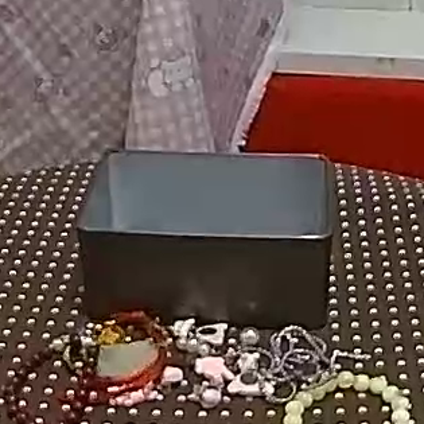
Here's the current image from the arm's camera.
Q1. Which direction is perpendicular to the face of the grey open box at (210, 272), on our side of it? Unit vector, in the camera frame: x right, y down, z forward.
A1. x=-0.09, y=0.53, z=-0.85

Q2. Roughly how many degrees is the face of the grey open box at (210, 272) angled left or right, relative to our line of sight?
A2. 6 deg left.

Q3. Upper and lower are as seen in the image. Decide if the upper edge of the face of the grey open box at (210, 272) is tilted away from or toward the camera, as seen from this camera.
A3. Toward.

